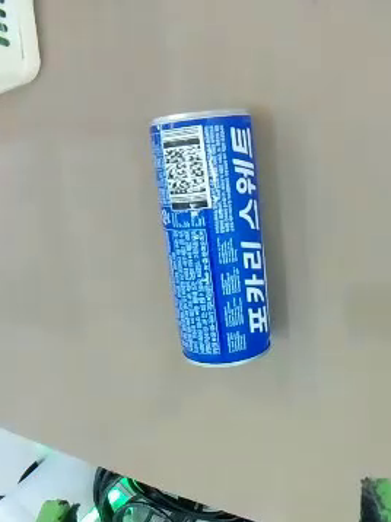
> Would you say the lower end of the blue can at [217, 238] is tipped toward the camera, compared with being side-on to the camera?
No
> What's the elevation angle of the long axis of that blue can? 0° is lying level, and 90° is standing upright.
1°
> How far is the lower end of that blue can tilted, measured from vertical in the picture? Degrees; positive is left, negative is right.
-6
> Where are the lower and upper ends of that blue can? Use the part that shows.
[231, 365] and [203, 111]
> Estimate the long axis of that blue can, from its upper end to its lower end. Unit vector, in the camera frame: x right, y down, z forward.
[0.12, 0.98, 0.18]
